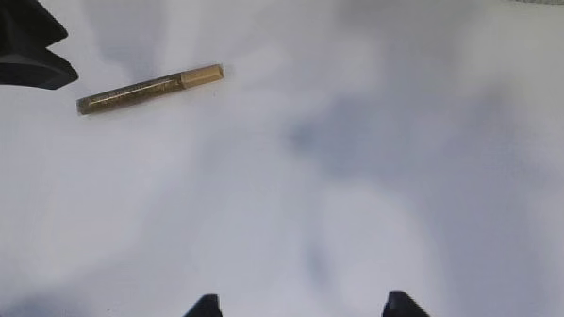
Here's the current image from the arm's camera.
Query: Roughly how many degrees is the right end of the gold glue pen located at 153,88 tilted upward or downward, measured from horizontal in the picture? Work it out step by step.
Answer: Ends: right 223,69; left 77,109
Result: 15° upward
